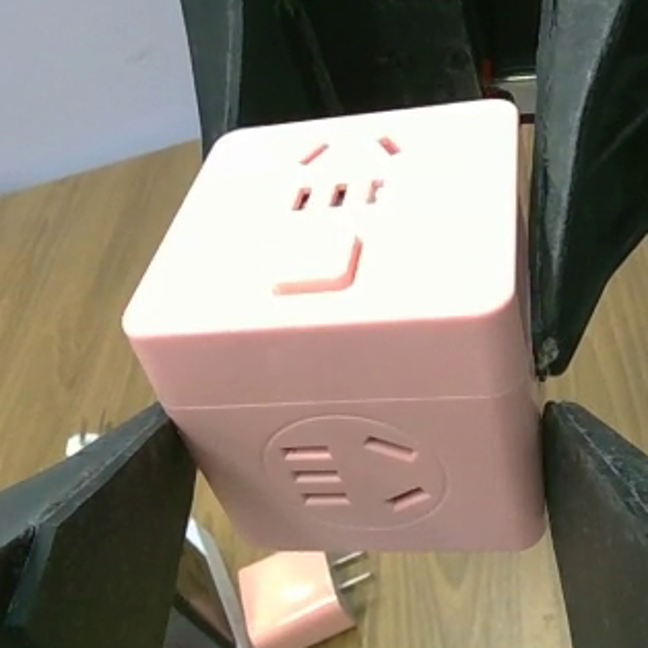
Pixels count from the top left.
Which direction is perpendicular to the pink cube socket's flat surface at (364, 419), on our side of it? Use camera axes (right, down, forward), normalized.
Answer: (-0.19, 0.62, -0.76)
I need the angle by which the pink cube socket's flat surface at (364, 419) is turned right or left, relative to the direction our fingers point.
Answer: Left by 7 deg
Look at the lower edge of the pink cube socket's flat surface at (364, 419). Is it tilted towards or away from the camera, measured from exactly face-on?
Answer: Away from the camera
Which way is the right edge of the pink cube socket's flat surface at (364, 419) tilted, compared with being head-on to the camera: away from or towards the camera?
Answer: Towards the camera
